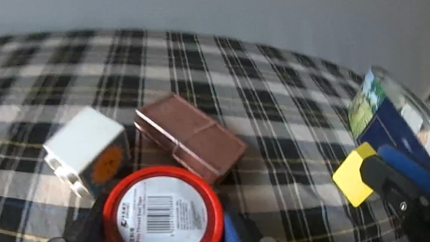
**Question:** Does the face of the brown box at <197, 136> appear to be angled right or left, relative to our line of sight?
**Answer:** Right.

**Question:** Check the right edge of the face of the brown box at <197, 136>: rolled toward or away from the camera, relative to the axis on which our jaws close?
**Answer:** Away from the camera.

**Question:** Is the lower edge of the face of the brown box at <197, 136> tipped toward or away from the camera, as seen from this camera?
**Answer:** Toward the camera.

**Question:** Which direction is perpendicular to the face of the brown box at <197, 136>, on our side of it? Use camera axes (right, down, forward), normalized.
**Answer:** [0.33, -0.73, -0.60]

